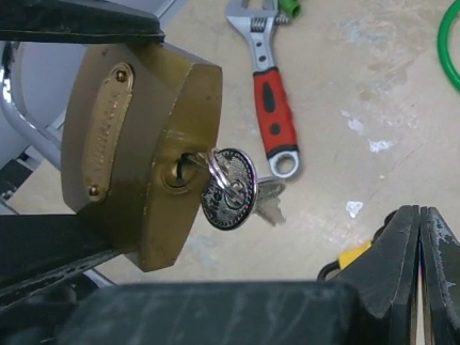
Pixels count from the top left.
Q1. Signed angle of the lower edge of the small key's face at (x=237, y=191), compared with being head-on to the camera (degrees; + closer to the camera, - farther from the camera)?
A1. 0

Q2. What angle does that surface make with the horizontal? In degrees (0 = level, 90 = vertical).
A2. 28 degrees.

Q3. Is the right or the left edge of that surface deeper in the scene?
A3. Left.

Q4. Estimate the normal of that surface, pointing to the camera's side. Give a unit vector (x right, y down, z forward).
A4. [-0.75, -0.03, -0.67]

